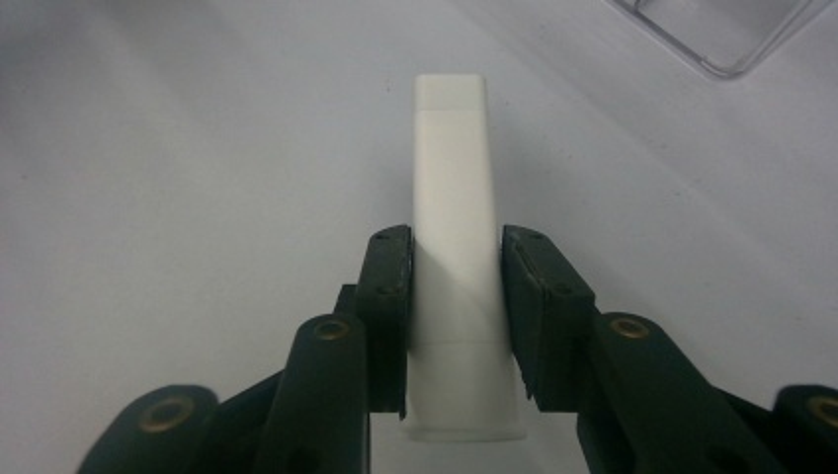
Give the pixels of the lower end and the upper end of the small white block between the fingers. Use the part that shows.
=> column 463, row 441 and column 448, row 74
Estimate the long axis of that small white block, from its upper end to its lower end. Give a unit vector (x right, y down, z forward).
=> [0.02, 0.97, -0.24]
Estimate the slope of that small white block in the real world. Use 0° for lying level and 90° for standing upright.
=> 0°
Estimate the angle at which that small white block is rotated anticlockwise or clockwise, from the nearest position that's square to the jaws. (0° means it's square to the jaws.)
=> Anticlockwise by 1°
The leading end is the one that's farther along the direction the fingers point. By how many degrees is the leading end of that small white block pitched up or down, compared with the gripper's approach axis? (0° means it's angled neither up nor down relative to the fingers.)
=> Up by 58°
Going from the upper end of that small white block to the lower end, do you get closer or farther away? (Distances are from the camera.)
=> Closer
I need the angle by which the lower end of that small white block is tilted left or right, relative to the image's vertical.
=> Right by 2°
